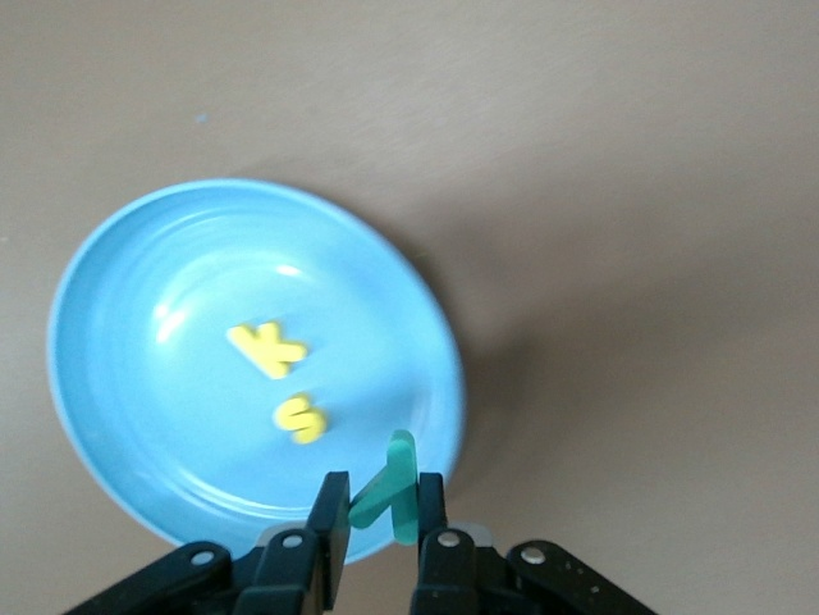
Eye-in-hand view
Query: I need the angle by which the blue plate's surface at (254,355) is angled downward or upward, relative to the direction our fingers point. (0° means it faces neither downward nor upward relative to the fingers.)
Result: down by 11 deg
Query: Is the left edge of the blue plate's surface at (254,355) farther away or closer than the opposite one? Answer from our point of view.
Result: farther away
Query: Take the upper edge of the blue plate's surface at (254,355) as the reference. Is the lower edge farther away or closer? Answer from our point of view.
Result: farther away
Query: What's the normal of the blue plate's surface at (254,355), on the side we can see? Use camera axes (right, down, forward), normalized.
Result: x=-0.10, y=0.26, z=-0.96
